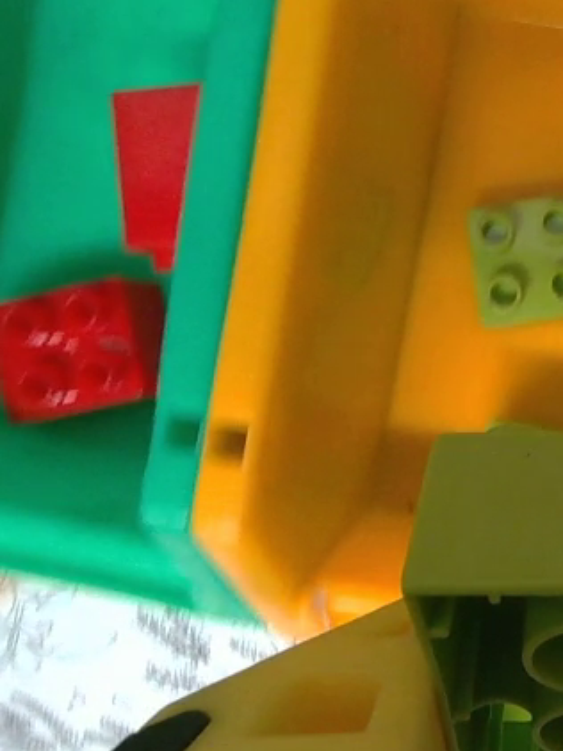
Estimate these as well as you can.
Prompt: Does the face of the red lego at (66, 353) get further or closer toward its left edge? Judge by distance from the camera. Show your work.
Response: Normal (right, down, forward): (-0.38, 0.09, -0.92)
Result: Further.

